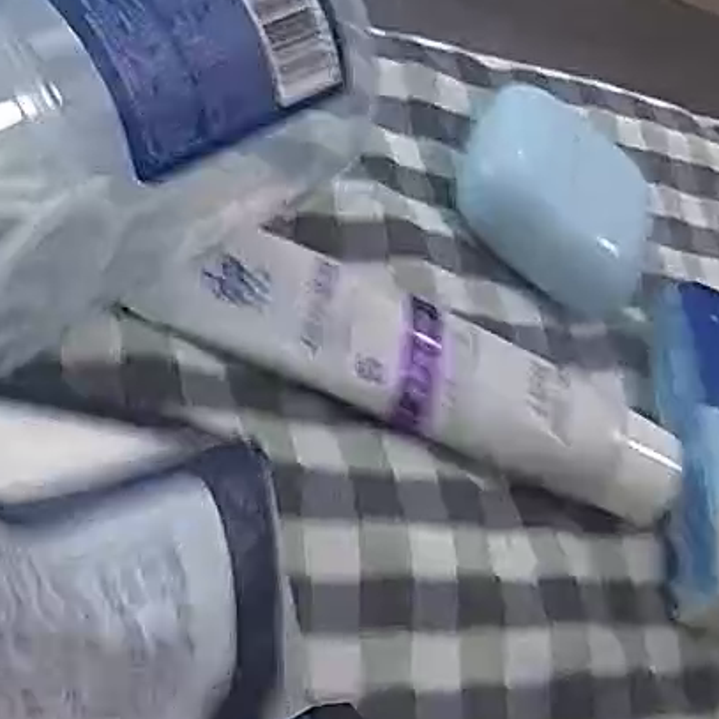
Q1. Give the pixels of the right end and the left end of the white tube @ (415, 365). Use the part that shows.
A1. (677, 489) and (143, 252)

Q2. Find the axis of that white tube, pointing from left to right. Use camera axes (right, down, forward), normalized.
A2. (0.92, 0.37, 0.13)

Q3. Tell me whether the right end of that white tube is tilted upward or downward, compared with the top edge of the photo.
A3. downward

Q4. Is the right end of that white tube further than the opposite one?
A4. yep

